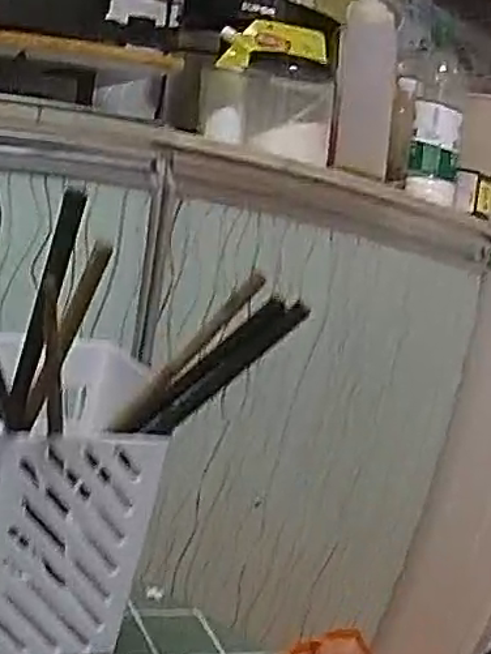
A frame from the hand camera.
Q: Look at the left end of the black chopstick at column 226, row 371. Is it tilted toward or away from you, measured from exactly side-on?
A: away
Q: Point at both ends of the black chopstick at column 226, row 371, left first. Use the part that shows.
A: column 146, row 438 and column 304, row 303
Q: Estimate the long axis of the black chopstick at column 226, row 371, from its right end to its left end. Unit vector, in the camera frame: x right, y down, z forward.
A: [-0.75, 0.64, 0.17]
